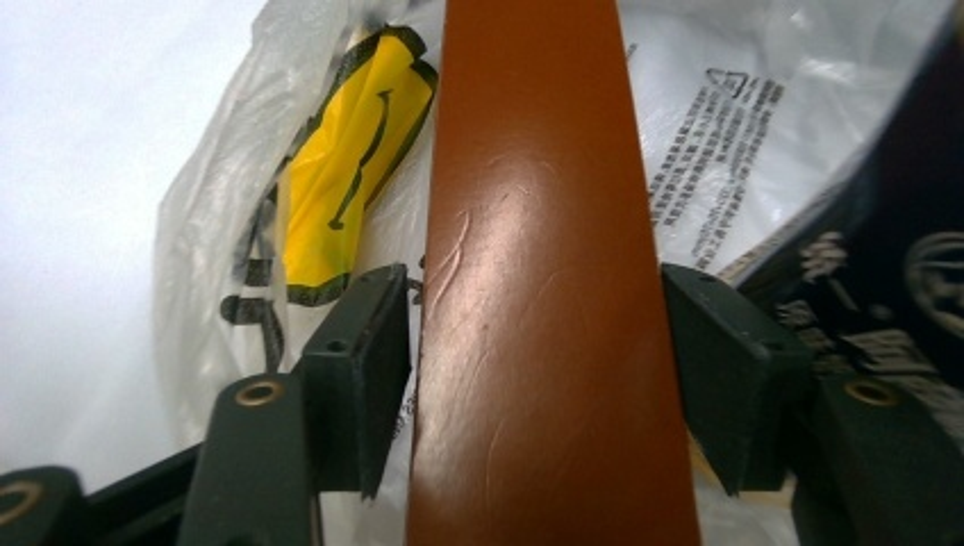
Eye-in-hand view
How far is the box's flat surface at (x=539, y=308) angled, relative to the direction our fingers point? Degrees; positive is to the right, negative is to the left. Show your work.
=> Normal (right, down, forward): (0.00, -0.43, -0.90)
Fingers: (0.00, -0.30, 0.95)
Result: 0
